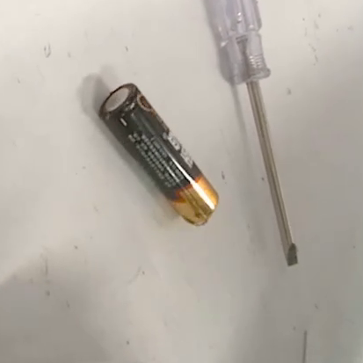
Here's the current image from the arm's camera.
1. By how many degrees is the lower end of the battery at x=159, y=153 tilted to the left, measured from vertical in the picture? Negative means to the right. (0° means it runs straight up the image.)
-38
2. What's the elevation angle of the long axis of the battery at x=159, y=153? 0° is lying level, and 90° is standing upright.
3 deg
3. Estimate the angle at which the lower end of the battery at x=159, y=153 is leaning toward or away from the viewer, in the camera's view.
28 deg away from the viewer
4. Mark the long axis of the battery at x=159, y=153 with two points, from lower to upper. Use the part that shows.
x=210, y=218 and x=111, y=91
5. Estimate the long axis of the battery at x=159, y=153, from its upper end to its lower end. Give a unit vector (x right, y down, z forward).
(0.54, 0.67, 0.51)
